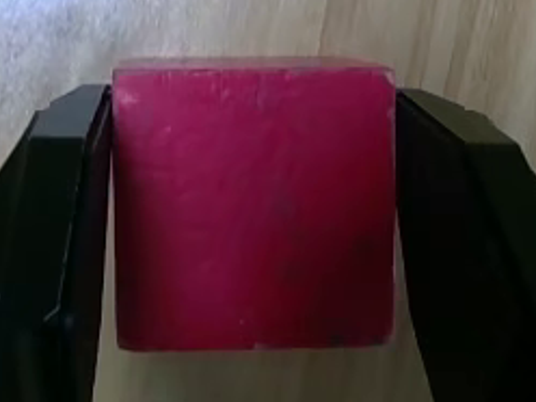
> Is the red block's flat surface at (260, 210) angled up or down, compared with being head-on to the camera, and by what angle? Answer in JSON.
{"direction": "down", "degrees": 14}
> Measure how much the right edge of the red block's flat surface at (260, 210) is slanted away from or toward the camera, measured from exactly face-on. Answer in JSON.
{"direction": "away", "degrees": 7}
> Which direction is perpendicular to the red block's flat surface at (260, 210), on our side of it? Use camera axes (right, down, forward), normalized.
(0.12, 0.24, -0.96)
